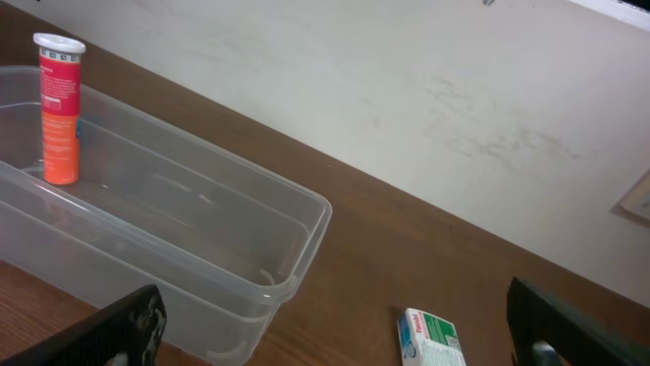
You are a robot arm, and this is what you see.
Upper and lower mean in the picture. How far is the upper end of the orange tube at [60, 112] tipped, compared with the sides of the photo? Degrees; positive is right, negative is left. -1
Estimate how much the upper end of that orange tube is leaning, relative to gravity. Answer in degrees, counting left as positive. 0
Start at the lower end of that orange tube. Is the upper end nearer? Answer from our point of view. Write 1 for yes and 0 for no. 1
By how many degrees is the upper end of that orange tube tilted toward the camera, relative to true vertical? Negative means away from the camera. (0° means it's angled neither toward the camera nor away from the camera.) 0
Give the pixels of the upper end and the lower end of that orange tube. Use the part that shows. [58, 36] and [61, 184]
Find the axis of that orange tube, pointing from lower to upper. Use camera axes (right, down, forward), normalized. (0.36, -0.81, -0.46)
